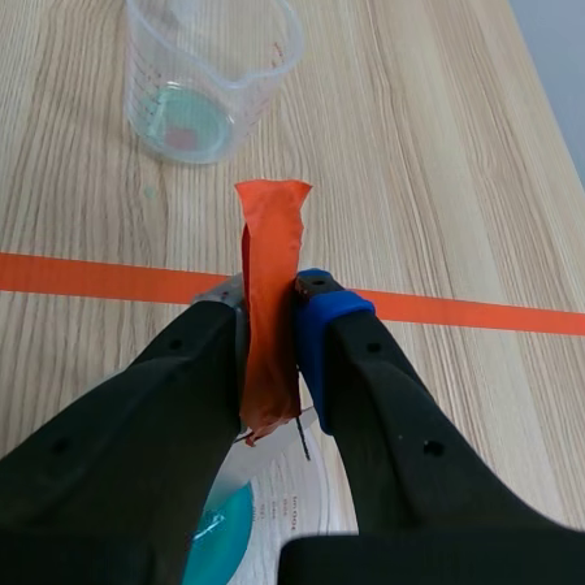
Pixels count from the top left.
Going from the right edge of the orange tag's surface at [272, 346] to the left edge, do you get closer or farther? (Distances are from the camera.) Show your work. Normal (right, down, forward): [0.65, 0.17, -0.74]
Result: closer
